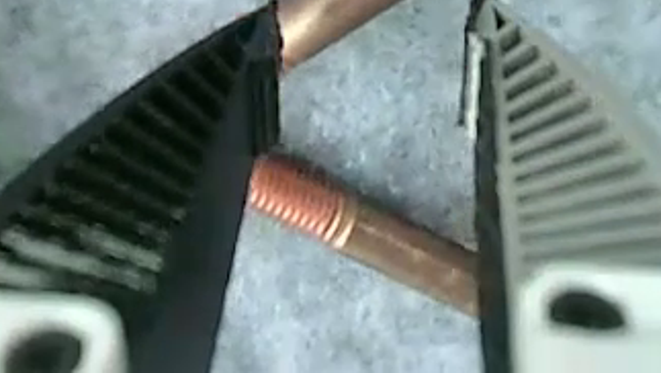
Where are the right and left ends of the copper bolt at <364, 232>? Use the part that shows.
<483, 294> and <251, 174>
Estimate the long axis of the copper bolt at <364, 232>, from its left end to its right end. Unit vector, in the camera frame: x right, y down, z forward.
x=0.85, y=0.42, z=0.32
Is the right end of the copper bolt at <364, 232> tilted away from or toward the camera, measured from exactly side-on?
away from the camera
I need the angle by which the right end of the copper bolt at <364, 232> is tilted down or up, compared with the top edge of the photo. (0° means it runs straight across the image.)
27 deg down
